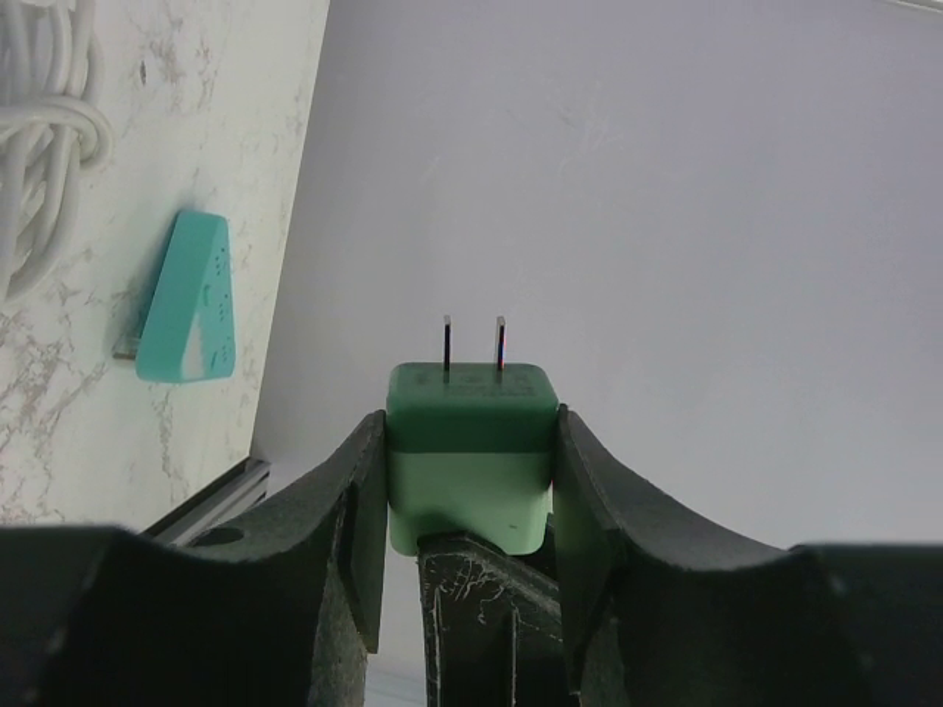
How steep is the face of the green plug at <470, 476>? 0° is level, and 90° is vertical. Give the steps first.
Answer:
Normal (right, down, forward): (0.09, 0.39, -0.92)
Up: (0.97, 0.24, -0.04)
Result: 78 degrees
